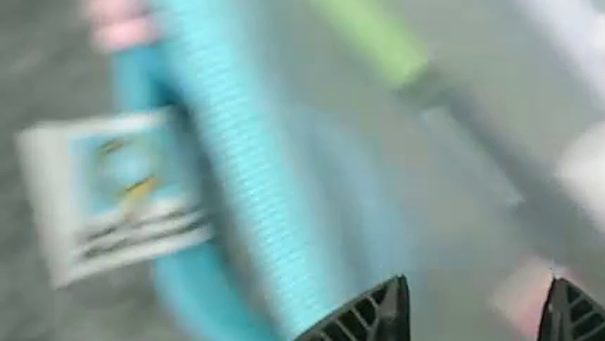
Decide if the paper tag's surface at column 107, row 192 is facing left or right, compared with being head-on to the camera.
Left.
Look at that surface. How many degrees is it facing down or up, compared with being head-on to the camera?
7 degrees down.
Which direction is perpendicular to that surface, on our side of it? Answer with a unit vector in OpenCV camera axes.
[-0.08, 0.08, -0.99]
